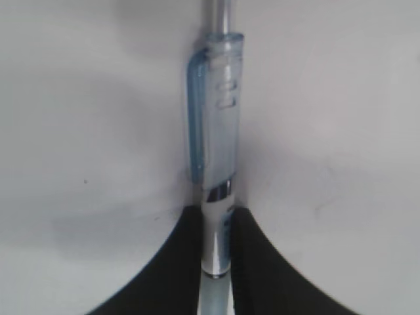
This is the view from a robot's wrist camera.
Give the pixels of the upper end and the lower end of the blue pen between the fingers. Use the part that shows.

(213, 0) and (217, 277)

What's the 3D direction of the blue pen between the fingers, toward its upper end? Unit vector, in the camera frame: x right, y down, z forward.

x=-0.02, y=-0.90, z=-0.44

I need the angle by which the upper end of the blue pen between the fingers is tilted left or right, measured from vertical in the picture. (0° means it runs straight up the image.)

left by 1°

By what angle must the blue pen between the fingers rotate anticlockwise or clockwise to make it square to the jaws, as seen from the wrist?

turn it clockwise by 1°

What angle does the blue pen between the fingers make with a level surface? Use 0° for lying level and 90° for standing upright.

2°

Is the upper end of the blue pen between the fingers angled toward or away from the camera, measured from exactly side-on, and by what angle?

toward the camera by 28°

